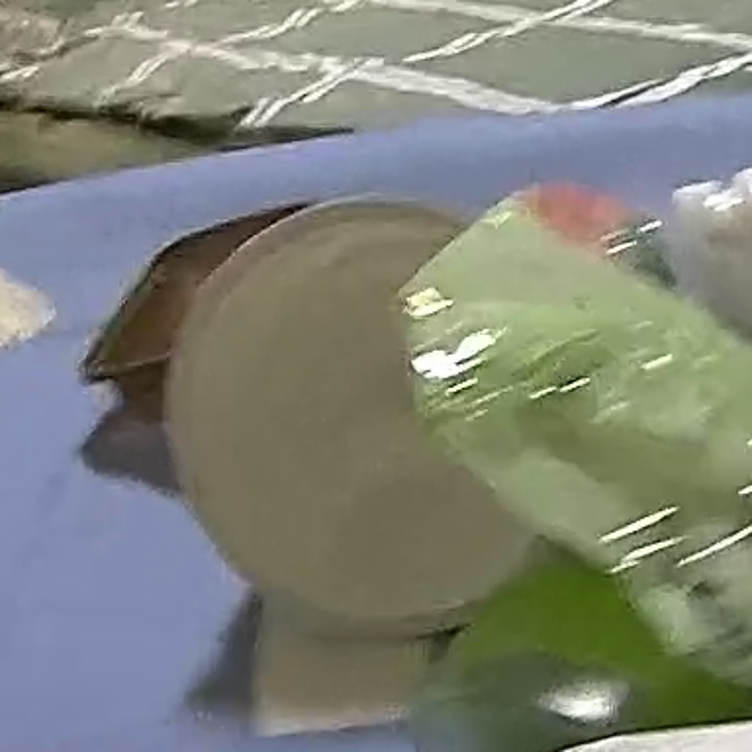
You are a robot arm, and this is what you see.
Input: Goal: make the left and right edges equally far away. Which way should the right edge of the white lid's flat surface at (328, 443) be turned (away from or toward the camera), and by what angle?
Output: turn it away from the camera by 12 degrees
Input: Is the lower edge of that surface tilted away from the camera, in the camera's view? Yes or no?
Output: yes
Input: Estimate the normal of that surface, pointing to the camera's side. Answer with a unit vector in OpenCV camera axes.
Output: (-0.17, 0.16, -0.97)
